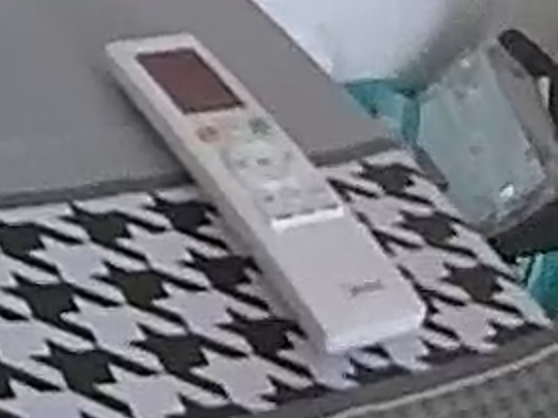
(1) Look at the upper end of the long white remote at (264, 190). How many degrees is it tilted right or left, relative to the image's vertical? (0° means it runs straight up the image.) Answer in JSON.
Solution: {"direction": "left", "degrees": 38}
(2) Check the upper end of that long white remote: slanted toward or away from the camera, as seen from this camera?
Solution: Away
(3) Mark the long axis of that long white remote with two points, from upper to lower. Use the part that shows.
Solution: (126, 26) and (390, 361)
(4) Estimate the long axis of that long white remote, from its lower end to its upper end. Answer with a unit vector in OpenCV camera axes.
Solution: (-0.52, -0.59, 0.62)
